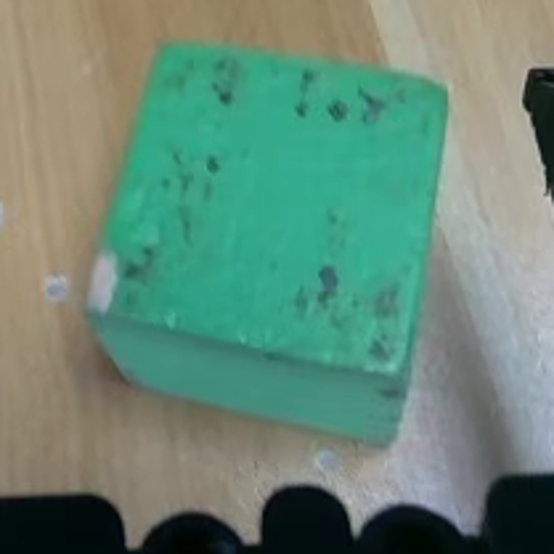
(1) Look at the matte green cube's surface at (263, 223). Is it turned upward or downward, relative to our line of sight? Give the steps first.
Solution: Normal (right, down, forward): [-0.02, -0.33, -0.94]
Result: Up.
